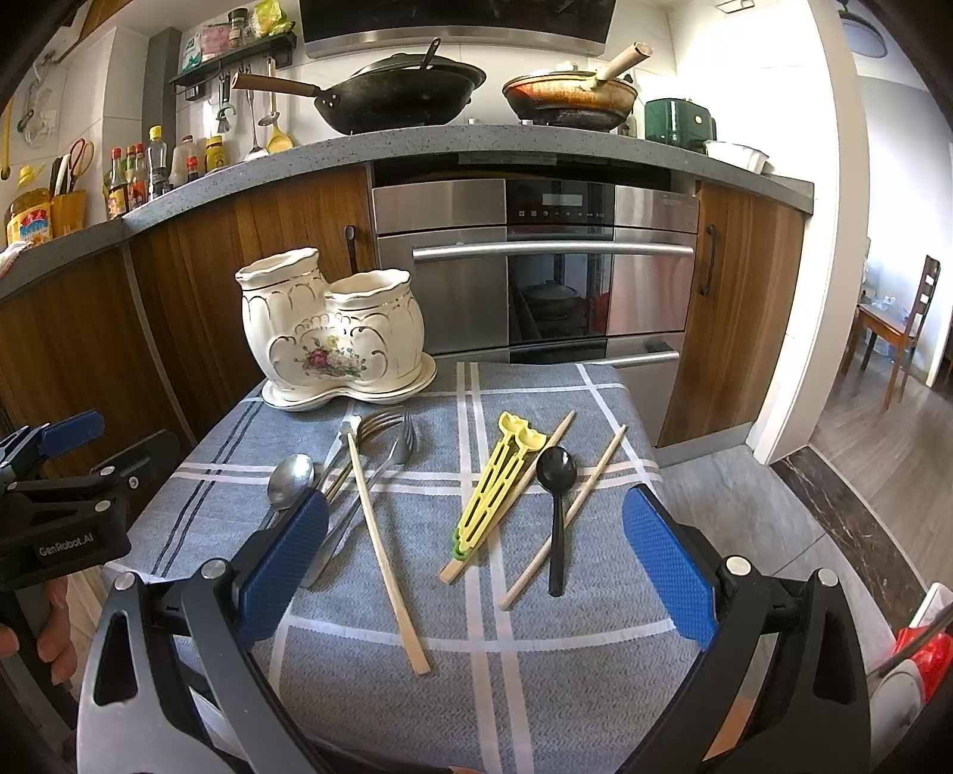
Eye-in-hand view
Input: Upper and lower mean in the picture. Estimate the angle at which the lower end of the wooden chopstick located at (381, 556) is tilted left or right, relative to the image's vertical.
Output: right by 17°
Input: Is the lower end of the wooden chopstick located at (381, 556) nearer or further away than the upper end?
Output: nearer
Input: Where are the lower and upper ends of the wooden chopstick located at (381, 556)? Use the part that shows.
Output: (424, 674) and (349, 433)
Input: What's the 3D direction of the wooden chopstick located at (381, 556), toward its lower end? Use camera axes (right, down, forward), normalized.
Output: x=0.40, y=0.55, z=-0.73
